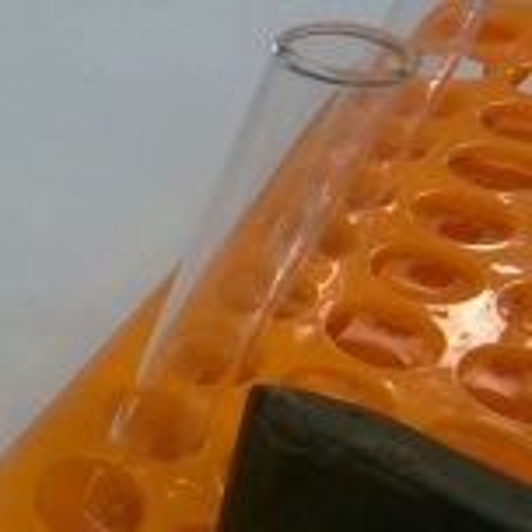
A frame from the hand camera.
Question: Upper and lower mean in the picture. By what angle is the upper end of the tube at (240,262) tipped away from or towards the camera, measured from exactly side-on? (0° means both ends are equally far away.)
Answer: towards by 37 degrees

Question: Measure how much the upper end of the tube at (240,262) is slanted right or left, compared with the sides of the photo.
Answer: right by 27 degrees

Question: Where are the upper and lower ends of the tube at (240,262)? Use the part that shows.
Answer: (362,25) and (142,455)

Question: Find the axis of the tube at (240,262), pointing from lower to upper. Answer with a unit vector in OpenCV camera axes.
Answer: x=0.33, y=-0.75, z=-0.57

